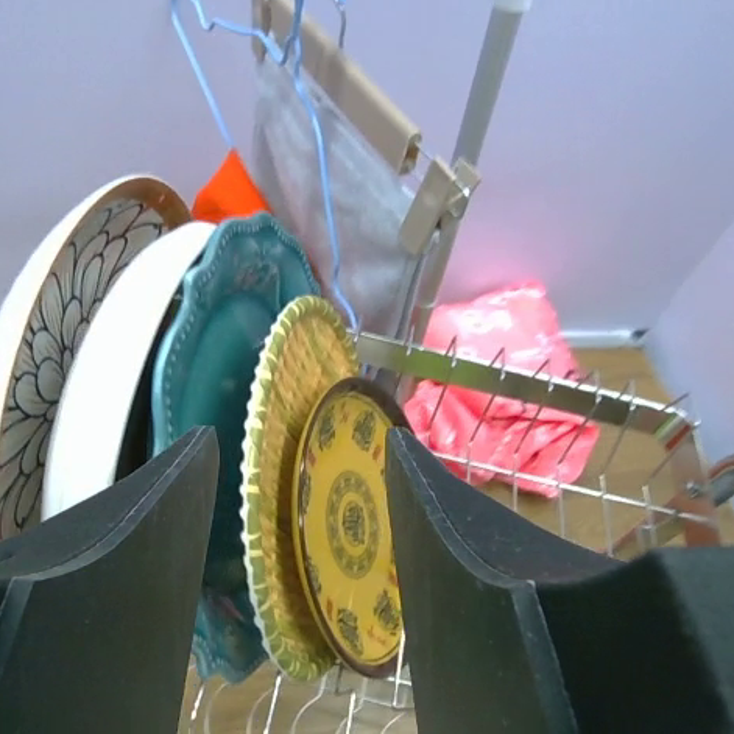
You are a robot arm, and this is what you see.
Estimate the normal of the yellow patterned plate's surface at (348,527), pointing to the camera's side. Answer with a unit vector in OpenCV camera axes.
(0.88, -0.19, -0.44)
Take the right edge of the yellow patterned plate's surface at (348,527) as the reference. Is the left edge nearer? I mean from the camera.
yes
